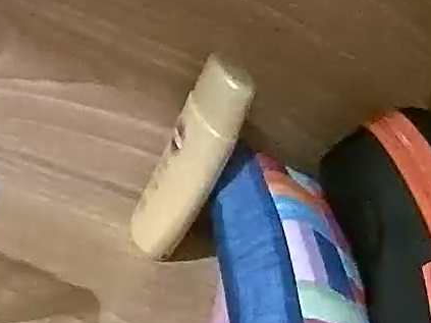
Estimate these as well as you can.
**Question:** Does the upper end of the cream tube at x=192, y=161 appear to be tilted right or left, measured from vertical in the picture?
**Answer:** Right

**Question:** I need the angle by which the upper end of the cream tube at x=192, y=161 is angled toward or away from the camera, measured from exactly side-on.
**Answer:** Toward by 27 deg

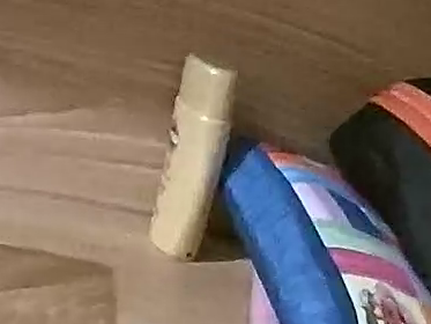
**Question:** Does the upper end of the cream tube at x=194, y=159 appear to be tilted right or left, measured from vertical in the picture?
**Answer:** Right

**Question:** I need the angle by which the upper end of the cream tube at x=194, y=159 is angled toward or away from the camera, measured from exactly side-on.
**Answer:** Toward by 19 deg

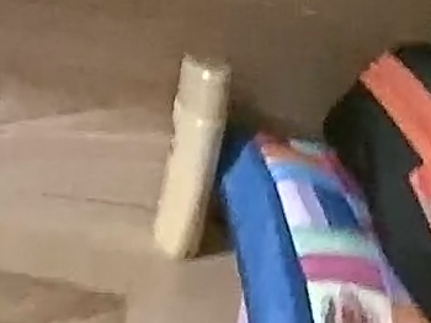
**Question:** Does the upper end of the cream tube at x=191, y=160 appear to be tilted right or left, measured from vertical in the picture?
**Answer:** Right

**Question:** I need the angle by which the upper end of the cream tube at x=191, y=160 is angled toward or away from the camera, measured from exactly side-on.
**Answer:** Toward by 25 deg

